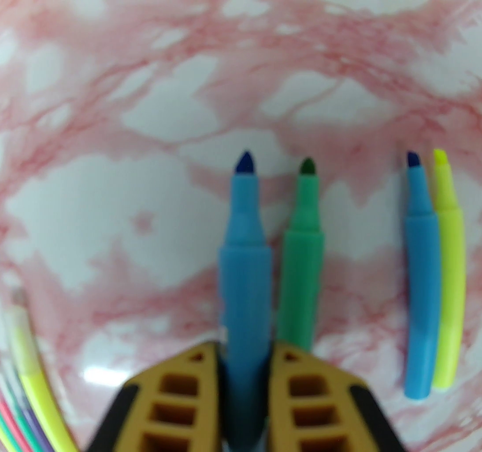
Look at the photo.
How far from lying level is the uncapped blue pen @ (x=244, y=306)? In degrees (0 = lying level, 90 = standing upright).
4 degrees
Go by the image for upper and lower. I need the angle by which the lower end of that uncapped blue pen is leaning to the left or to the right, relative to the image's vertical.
0 degrees
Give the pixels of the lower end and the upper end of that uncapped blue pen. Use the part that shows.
(x=245, y=451) and (x=244, y=152)
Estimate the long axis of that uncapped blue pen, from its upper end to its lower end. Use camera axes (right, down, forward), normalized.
[0.00, 1.00, 0.00]
